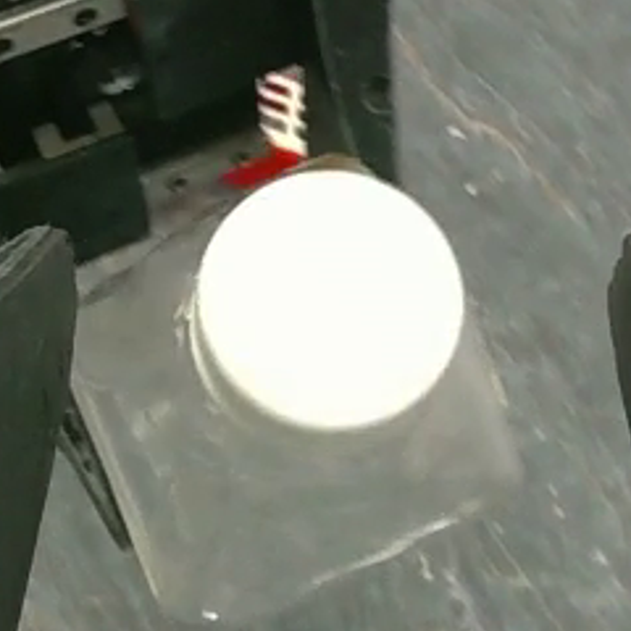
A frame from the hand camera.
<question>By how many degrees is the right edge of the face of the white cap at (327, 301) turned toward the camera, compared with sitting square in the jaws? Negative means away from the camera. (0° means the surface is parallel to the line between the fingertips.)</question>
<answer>-8</answer>
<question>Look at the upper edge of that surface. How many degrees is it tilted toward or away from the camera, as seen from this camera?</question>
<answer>16° away from the camera</answer>
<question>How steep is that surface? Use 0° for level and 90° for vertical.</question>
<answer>24°</answer>
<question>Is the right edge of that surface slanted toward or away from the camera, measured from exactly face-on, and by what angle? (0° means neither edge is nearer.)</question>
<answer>6° away from the camera</answer>
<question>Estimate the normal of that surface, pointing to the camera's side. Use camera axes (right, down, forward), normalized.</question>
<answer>x=0.10, y=-0.27, z=-0.96</answer>
